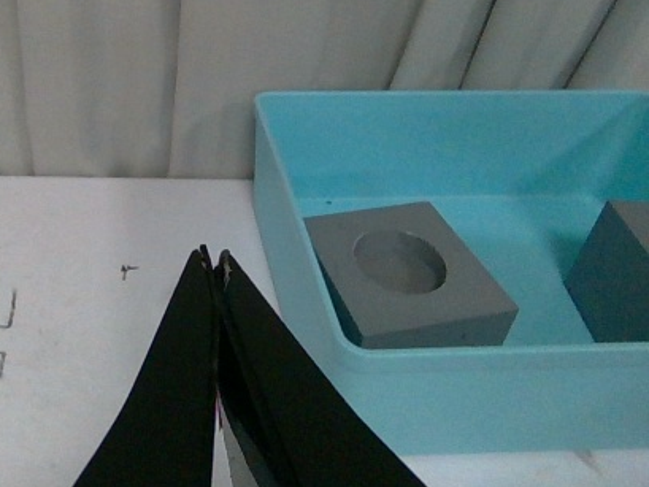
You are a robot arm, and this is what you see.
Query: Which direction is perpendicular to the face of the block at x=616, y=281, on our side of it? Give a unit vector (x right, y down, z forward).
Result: (-0.98, -0.04, -0.18)
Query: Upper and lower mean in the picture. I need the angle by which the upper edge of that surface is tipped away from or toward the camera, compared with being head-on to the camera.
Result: 0 degrees
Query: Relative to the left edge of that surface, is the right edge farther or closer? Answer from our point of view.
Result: closer
